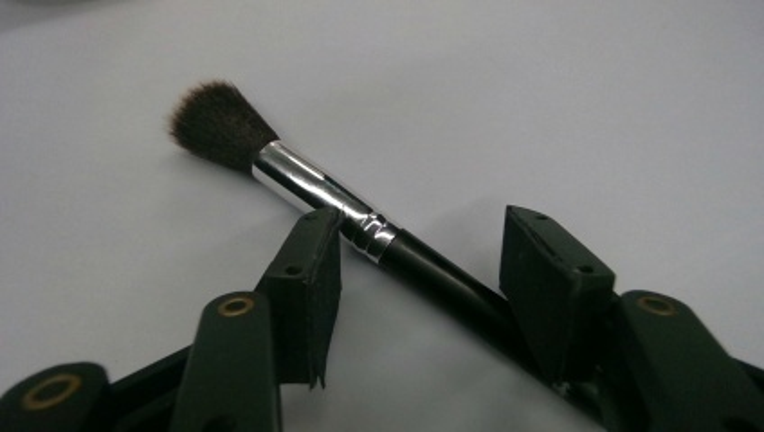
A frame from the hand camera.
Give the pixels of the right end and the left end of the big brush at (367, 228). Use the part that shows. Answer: (546, 358) and (185, 95)
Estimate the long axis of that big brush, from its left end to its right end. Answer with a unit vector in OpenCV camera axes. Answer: x=0.80, y=0.57, z=-0.19
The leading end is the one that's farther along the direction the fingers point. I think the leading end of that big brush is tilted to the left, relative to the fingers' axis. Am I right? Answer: Yep.
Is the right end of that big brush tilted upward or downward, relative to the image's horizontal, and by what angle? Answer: Down by 36°.
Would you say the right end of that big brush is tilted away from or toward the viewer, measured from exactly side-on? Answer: Toward.
